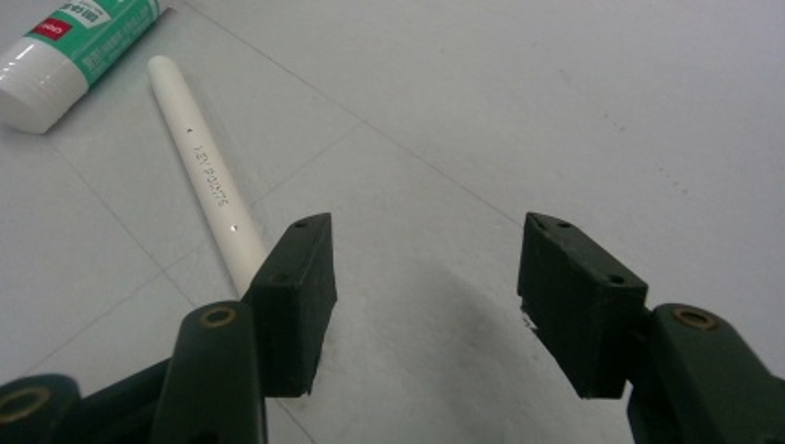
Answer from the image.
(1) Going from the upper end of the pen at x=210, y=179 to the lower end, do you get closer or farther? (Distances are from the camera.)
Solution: Closer
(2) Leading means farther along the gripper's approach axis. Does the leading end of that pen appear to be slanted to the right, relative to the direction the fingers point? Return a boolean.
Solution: False
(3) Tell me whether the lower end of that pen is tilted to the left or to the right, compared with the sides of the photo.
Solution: Right
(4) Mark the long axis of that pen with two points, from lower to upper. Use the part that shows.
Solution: x=258, y=286 and x=156, y=56
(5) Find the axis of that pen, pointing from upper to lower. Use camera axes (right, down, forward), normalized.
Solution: [0.51, 0.73, -0.45]
